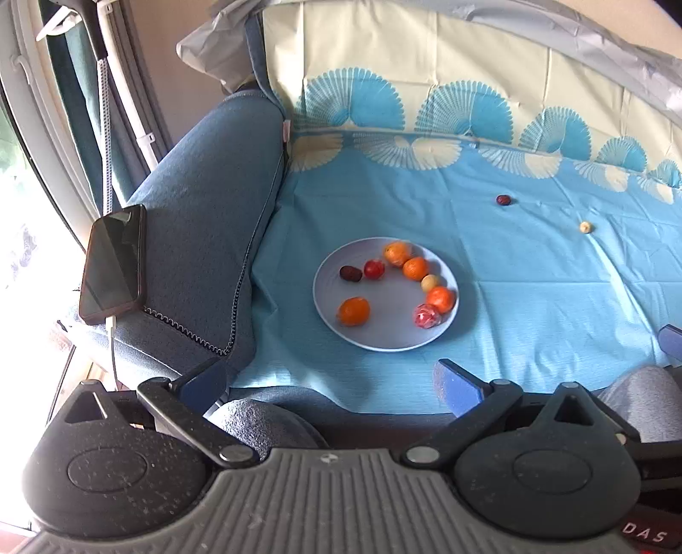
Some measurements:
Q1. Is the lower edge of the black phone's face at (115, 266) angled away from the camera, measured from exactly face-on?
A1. nope

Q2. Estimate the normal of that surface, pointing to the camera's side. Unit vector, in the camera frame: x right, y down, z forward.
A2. (0.12, -0.64, -0.76)

